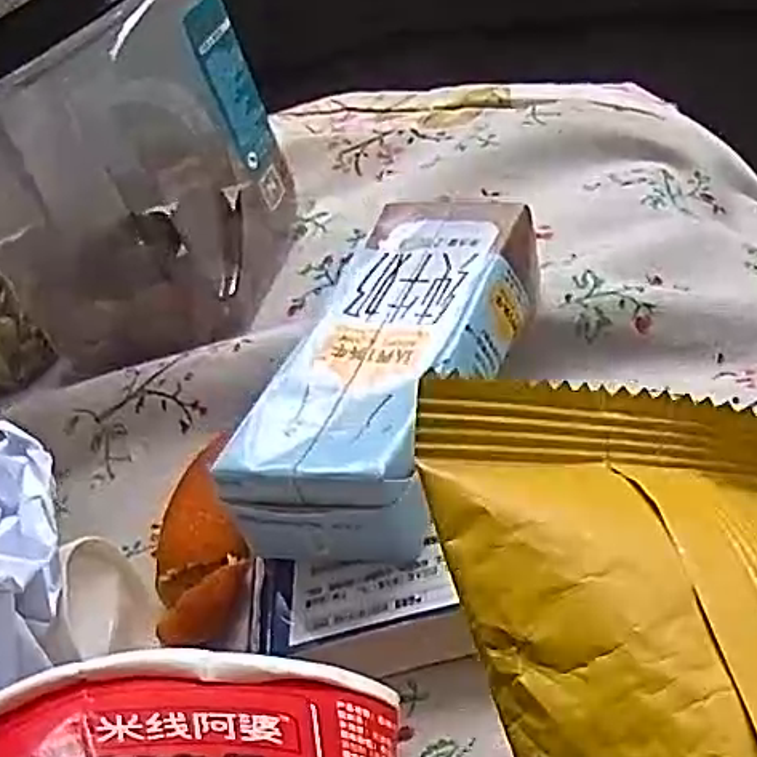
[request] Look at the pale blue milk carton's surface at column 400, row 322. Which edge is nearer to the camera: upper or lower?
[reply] the lower edge
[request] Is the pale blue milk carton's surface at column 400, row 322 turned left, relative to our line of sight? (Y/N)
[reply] Y
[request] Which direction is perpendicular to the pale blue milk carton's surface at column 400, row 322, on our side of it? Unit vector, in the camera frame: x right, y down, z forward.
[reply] [-0.20, -0.74, -0.64]
